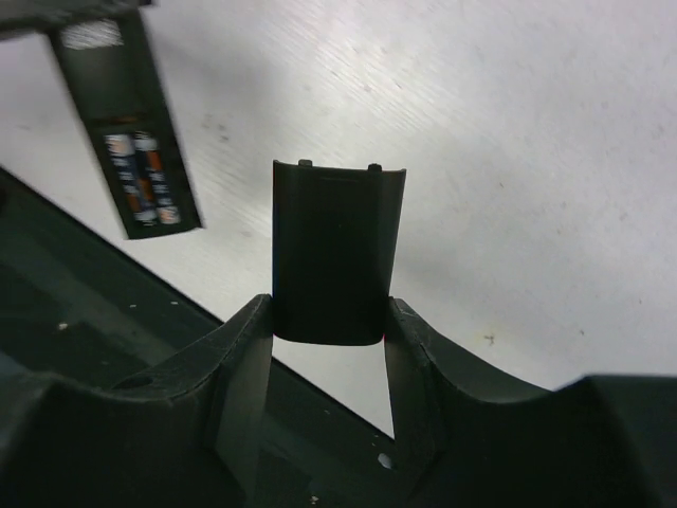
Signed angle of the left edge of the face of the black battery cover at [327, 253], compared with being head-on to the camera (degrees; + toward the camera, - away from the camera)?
-7
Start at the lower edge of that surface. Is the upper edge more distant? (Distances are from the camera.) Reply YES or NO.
NO
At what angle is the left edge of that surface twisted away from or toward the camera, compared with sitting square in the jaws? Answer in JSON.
{"direction": "away", "degrees": 6}
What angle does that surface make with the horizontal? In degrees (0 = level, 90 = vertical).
7°
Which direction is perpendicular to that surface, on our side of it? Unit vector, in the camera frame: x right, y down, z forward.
x=-0.09, y=0.32, z=-0.94
